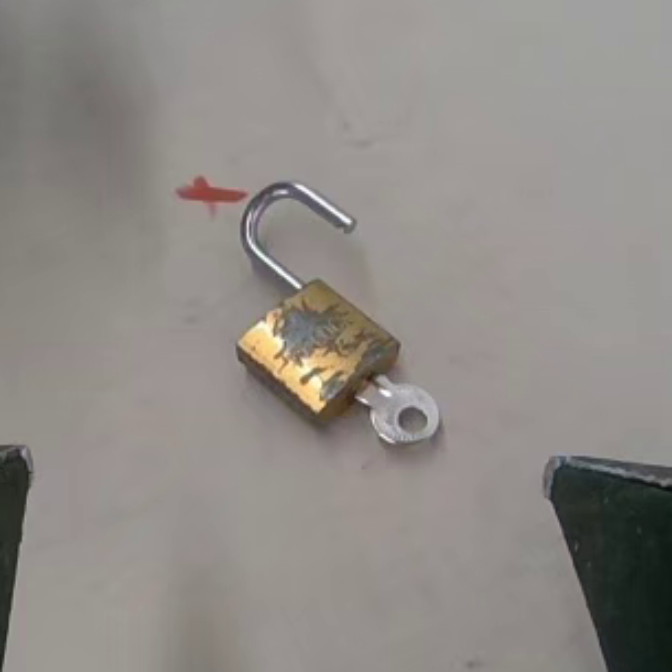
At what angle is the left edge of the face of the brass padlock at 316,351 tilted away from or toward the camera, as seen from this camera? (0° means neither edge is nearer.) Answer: 3 degrees toward the camera.
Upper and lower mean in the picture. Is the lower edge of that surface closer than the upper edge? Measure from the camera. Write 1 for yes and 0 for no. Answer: 1
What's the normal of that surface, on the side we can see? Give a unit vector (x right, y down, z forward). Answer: (0.06, -0.53, -0.85)
